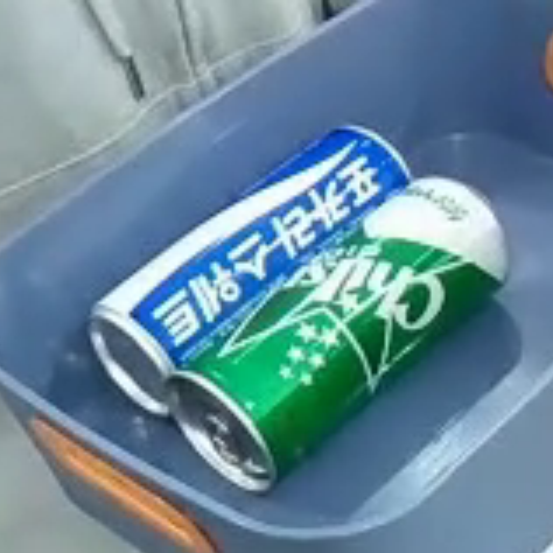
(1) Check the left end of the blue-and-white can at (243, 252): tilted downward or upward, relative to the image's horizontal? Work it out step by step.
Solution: Ends: left (100, 367); right (390, 142)
Result: down
